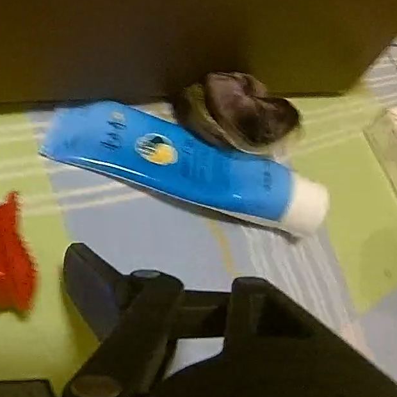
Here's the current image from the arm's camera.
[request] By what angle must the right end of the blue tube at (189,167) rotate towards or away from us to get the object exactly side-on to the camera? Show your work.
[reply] Ends: right (323,219); left (50,117)
Axis, left to right (right, down, forward): [0.92, 0.34, 0.20]
Result: turn it 10° towards us
